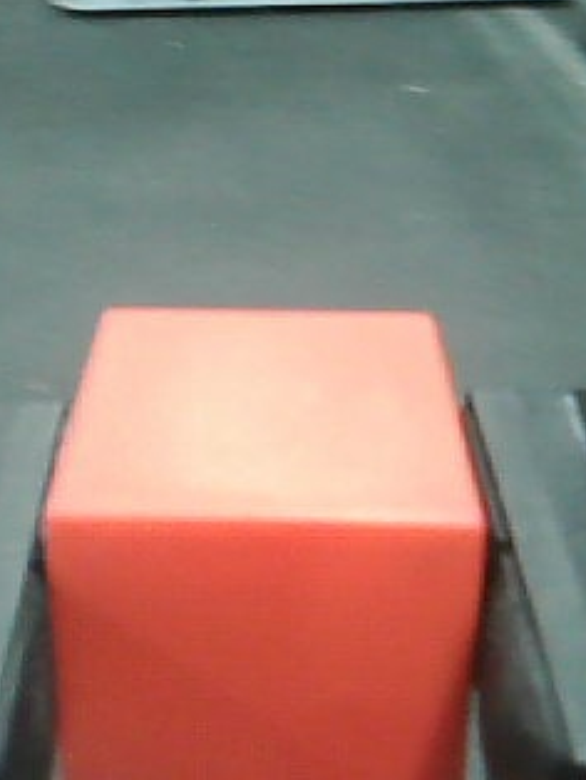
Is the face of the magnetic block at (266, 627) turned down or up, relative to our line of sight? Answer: Down.
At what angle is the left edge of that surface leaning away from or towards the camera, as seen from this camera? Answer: 0 degrees.
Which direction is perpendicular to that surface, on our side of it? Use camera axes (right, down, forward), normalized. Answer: x=0.02, y=0.52, z=-0.85
